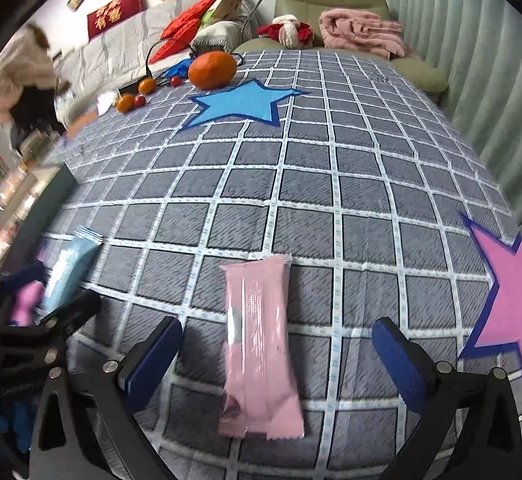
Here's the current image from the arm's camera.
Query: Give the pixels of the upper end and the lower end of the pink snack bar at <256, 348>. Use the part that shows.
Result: <251, 254> and <263, 440>
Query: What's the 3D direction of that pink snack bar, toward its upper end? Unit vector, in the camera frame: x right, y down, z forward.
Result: [-0.05, -0.87, 0.50]
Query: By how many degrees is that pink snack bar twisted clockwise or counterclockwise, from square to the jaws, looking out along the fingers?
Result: 6° counterclockwise.
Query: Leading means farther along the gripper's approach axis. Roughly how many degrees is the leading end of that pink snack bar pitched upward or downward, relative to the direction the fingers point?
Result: 48° upward.
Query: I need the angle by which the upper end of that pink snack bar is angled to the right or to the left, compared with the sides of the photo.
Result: 4° to the left.
